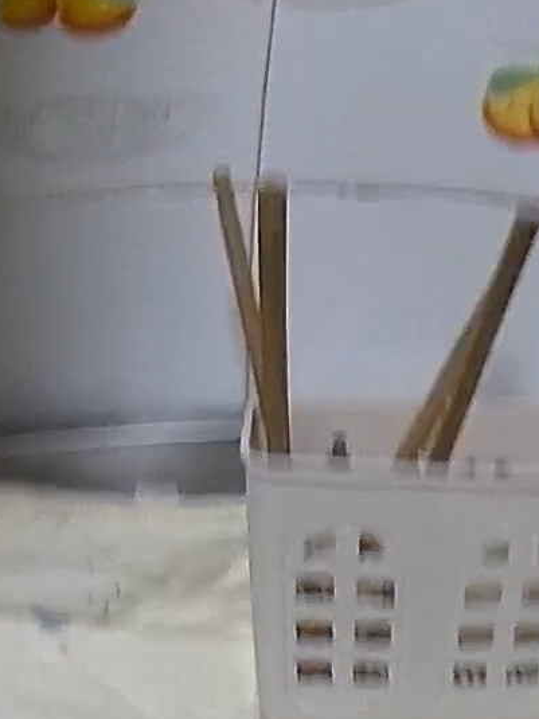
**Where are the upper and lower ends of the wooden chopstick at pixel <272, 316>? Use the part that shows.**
<273, 179> and <276, 454>

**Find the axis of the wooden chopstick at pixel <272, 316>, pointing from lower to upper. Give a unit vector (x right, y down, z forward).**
(-0.04, -0.77, -0.64)

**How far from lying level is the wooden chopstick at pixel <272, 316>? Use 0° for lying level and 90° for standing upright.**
67 deg

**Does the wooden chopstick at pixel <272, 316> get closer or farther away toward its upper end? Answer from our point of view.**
closer

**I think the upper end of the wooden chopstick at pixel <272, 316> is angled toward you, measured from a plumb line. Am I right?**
yes

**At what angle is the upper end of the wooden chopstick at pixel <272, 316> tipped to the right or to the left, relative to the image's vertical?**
1 deg left

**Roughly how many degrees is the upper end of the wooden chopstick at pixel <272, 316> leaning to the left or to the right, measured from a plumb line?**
3 deg left

